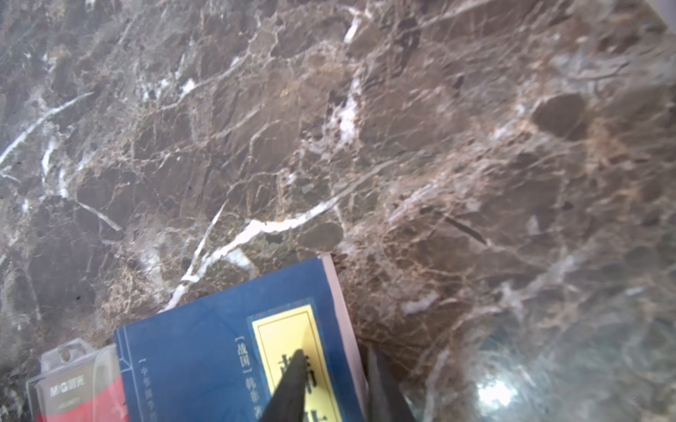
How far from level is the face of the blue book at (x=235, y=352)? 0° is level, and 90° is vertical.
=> 0°
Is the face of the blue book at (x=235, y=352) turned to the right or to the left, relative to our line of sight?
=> to the left
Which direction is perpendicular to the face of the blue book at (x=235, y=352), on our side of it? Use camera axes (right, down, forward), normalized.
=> [-0.27, -0.04, -0.96]
